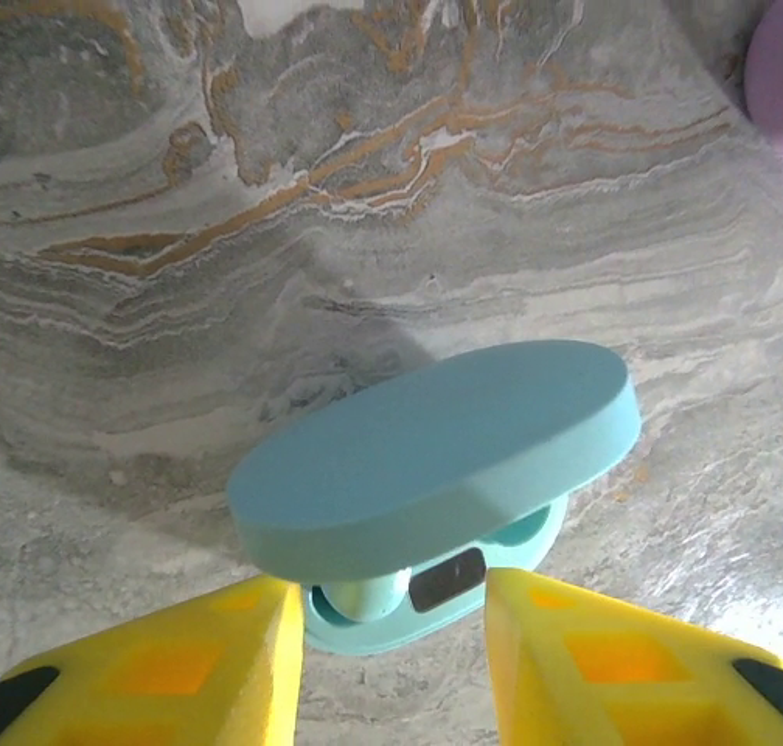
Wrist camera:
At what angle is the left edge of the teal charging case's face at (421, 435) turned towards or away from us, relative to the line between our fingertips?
16° away
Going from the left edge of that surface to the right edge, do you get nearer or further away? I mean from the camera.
nearer
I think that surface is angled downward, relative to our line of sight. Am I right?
no
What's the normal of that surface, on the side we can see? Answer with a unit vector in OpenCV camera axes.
(-0.29, -0.90, -0.32)
